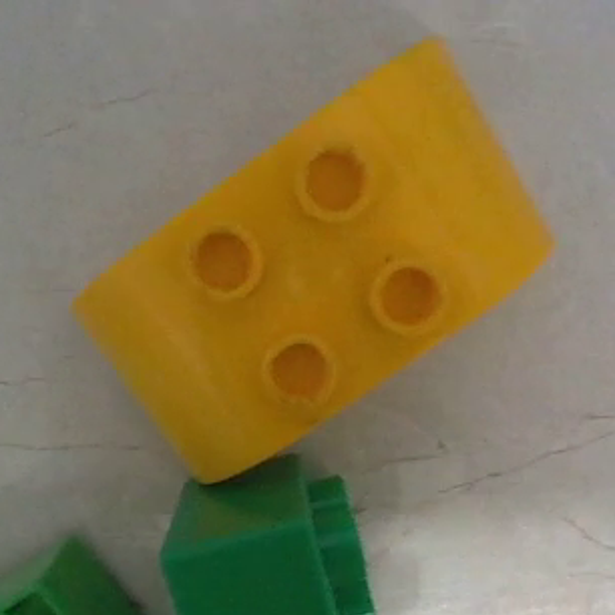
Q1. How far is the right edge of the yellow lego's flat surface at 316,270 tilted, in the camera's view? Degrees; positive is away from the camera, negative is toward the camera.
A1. 3

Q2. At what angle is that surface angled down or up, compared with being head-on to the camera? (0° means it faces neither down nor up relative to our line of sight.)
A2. 0 degrees.

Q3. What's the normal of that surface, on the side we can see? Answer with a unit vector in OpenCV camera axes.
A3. (0.04, 0.05, -1.00)

